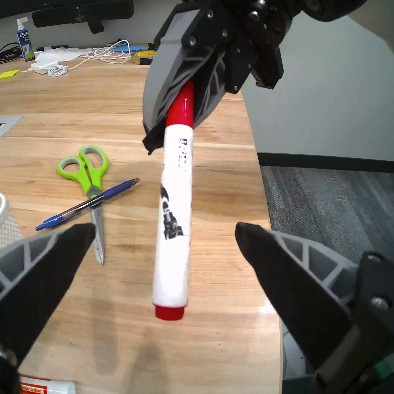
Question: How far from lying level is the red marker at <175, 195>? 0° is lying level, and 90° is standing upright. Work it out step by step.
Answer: Ends: upper <181, 79>; lower <169, 320>
Axis, lower to upper (right, down, forward): [0.02, -0.98, 0.21]
Up: [0.08, -0.66, -0.75]
Result: 29 deg.

